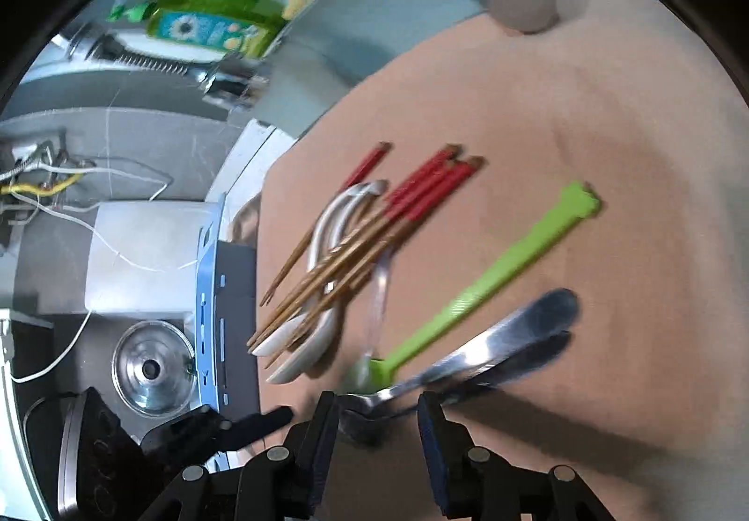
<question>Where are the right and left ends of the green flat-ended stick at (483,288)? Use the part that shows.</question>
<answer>(592,192) and (367,380)</answer>
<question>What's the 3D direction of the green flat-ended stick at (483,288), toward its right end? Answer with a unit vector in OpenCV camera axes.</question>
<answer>x=0.58, y=-0.67, z=-0.46</answer>
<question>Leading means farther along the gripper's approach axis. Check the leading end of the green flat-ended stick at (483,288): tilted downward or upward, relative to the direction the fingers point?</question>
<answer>Down.</answer>
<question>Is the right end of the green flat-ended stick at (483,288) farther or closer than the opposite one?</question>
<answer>Closer.</answer>
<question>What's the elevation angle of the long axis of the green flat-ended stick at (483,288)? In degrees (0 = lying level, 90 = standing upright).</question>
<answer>1°.</answer>
